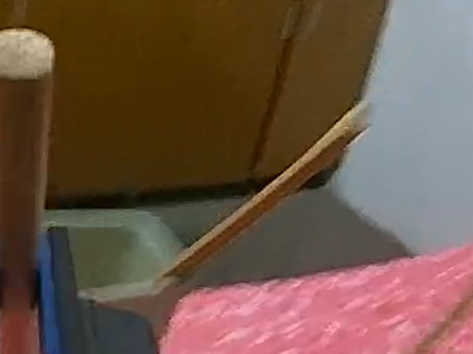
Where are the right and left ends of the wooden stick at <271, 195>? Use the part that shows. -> <369, 109> and <168, 277>
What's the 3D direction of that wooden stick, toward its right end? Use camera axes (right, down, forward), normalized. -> (0.68, -0.58, -0.45)
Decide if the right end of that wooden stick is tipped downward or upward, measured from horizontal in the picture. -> Up
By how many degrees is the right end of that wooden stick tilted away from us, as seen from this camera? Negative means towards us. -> -26
